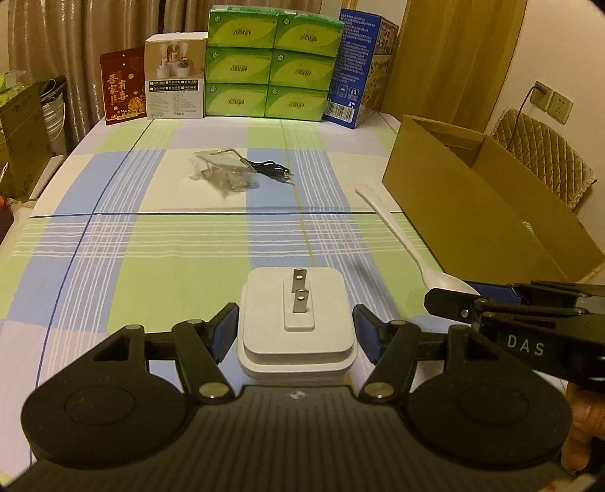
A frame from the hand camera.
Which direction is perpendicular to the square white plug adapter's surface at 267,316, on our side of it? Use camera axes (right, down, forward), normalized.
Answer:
(0.05, -0.74, -0.67)
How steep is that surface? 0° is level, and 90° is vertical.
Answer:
8 deg
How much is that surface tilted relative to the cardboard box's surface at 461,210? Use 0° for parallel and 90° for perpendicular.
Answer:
87 deg
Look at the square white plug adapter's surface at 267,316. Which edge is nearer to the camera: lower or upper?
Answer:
the lower edge
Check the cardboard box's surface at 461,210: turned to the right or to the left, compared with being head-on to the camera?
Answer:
to the left
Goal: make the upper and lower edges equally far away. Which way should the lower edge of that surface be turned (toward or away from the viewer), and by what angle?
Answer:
turn it toward the viewer by 3 deg
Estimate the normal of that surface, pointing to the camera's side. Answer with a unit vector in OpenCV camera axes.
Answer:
(-0.96, 0.10, -0.26)
